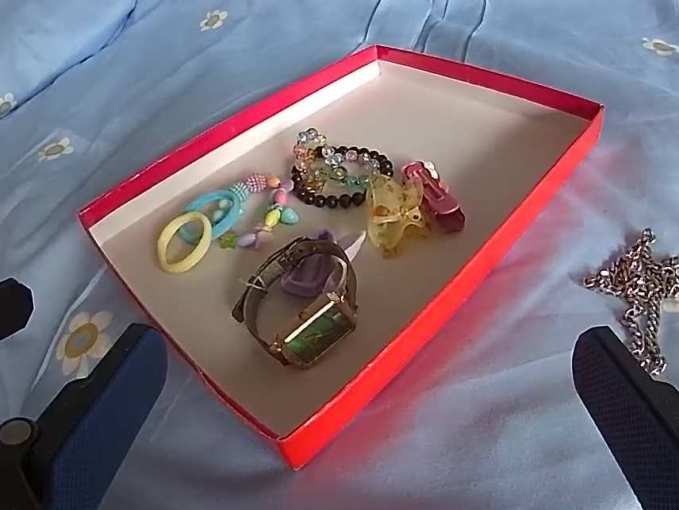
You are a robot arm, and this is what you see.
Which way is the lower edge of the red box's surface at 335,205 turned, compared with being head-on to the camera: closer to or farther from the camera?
closer

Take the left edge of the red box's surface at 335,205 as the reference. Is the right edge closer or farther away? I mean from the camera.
closer

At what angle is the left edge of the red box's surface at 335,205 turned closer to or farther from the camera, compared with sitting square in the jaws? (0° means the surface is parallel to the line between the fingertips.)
7 degrees farther

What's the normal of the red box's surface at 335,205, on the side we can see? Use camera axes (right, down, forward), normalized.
[-0.15, -0.71, -0.69]

